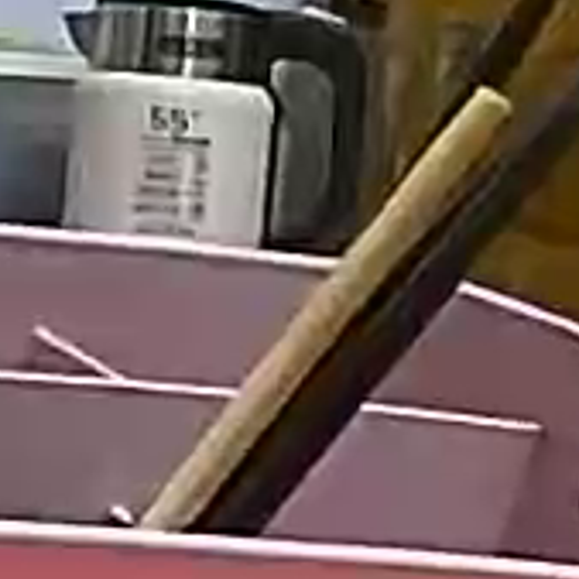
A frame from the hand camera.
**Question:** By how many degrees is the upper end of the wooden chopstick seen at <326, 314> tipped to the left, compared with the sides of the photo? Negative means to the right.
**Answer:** -39

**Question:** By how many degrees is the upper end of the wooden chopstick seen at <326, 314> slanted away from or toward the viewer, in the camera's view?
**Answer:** Away by 3°

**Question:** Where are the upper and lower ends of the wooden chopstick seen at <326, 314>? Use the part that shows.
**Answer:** <504, 97> and <150, 535>

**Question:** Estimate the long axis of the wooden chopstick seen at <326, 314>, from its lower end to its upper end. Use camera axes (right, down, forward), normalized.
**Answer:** (0.62, -0.79, 0.05)

